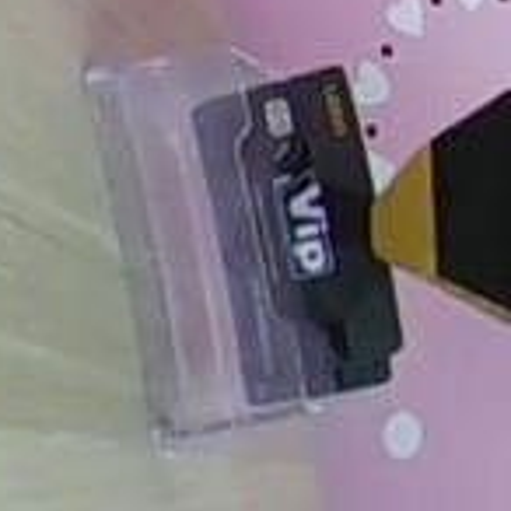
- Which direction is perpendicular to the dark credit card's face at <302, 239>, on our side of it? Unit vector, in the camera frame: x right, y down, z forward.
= x=0.24, y=-0.22, z=-0.94
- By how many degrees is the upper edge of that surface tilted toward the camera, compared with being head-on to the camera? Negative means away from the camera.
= -14
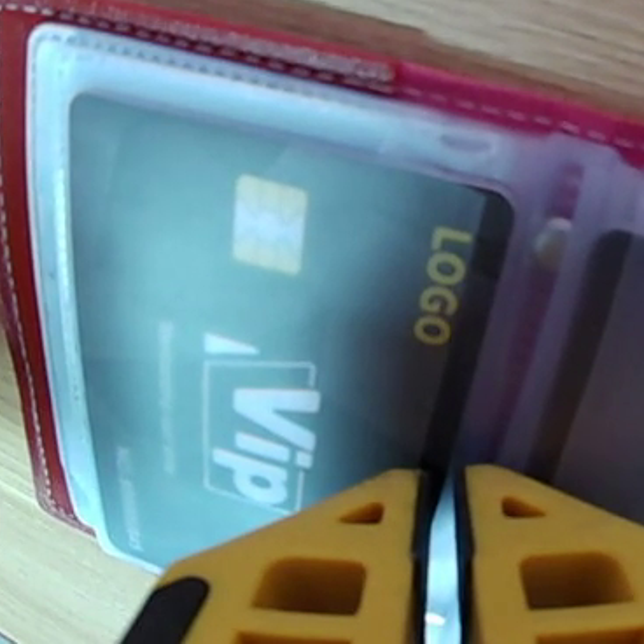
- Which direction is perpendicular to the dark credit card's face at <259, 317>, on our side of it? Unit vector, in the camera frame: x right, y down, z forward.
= x=-0.31, y=0.50, z=-0.81
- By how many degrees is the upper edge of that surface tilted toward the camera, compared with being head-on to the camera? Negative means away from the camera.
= 32
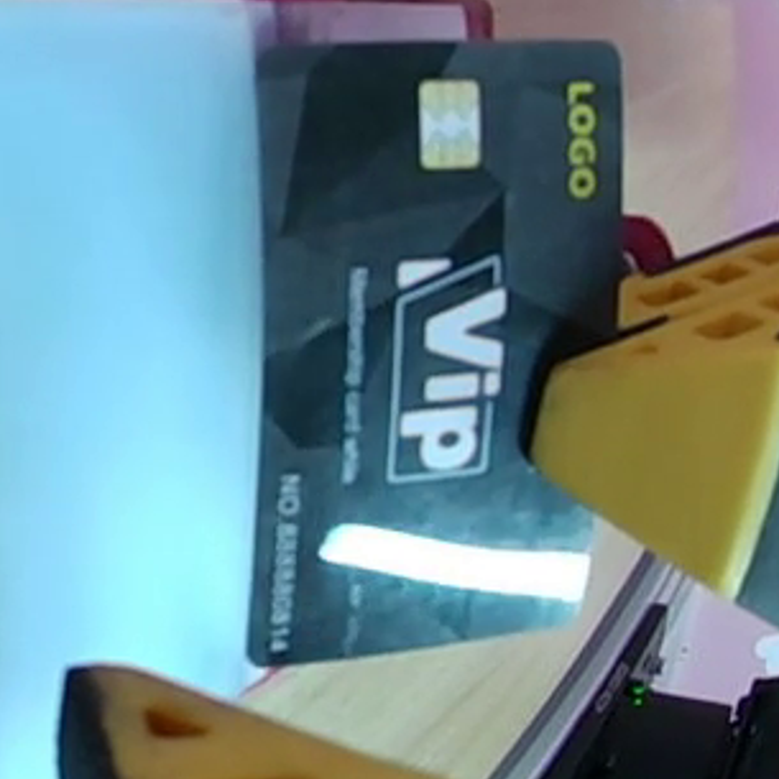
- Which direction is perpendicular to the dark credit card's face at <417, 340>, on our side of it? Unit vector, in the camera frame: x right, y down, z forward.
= x=0.29, y=0.28, z=-0.91
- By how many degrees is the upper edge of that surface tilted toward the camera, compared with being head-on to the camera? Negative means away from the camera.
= 14
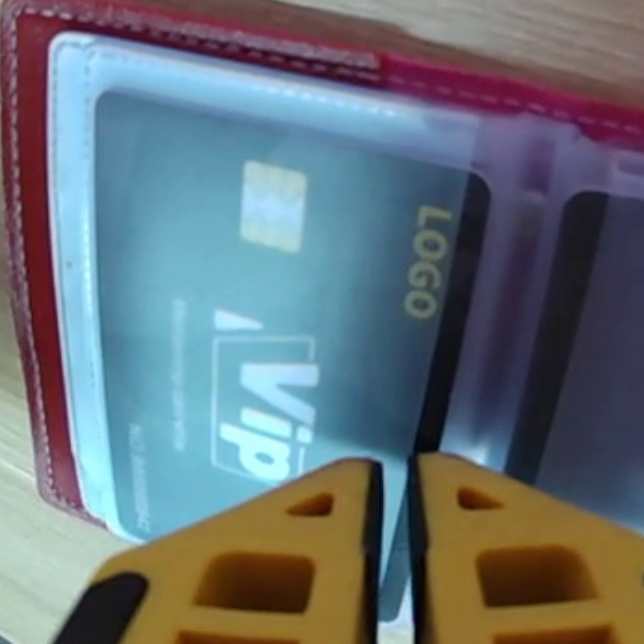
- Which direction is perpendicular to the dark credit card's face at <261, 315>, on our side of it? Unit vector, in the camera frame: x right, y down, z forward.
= x=-0.36, y=0.46, z=-0.81
